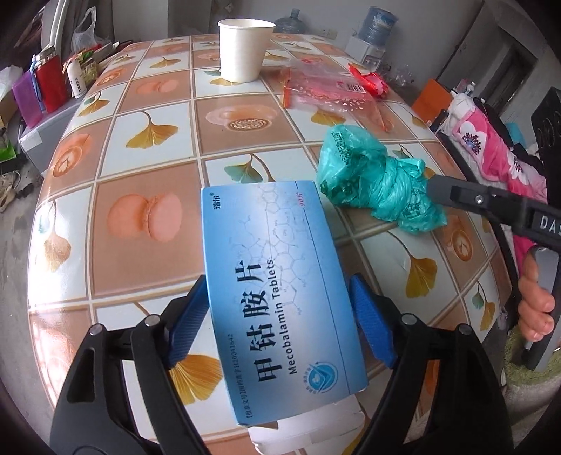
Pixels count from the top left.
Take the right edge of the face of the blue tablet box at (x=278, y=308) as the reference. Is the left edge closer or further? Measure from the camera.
closer
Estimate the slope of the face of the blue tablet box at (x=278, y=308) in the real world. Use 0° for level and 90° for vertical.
2 deg
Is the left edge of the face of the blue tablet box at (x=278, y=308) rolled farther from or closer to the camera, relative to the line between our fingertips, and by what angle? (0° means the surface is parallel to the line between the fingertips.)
closer by 10 deg
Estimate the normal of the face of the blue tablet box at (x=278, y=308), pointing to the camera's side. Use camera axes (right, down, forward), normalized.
(0.18, -0.43, -0.89)
